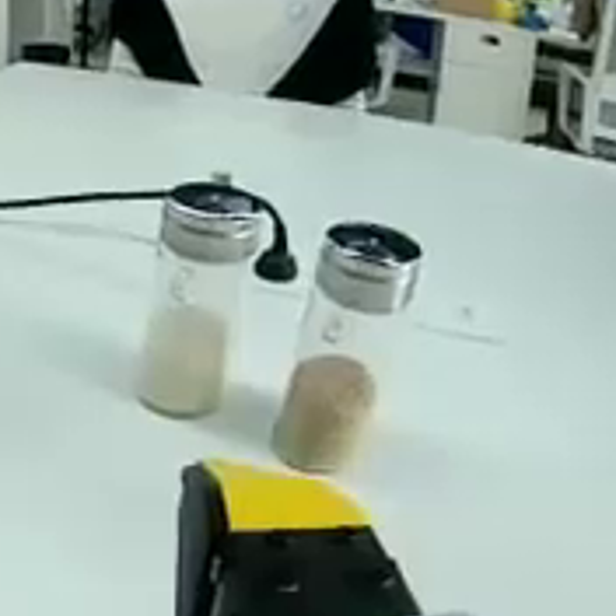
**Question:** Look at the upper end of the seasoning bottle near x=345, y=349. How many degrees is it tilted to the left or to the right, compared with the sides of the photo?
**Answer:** 16 degrees right

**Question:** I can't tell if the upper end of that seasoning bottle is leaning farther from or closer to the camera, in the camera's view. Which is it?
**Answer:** closer

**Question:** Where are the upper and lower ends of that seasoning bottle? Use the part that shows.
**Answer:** x=375, y=225 and x=305, y=470

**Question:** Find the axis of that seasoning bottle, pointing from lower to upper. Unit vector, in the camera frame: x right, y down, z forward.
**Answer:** x=0.19, y=-0.87, z=-0.46

